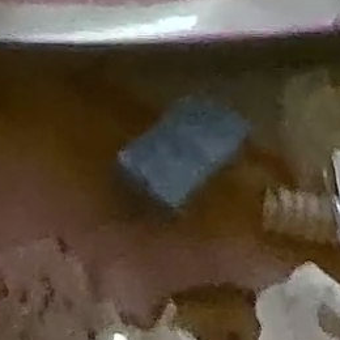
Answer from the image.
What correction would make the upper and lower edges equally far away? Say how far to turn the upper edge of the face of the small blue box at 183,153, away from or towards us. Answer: Turn it towards us by 17°
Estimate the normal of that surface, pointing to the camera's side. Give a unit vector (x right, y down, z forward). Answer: (0.10, -0.27, -0.96)
